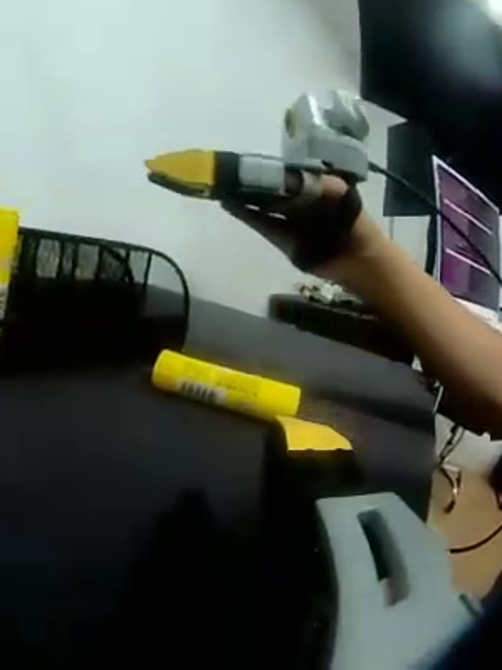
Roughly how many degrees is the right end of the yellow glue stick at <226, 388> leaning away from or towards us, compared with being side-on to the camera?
Towards by 2°
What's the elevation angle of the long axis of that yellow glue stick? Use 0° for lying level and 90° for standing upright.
0°
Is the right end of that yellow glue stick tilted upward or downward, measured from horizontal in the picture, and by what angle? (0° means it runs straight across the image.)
Down by 16°
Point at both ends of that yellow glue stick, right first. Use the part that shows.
<298, 407> and <154, 367>
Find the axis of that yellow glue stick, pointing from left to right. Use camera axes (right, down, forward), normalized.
x=0.97, y=0.24, z=0.00
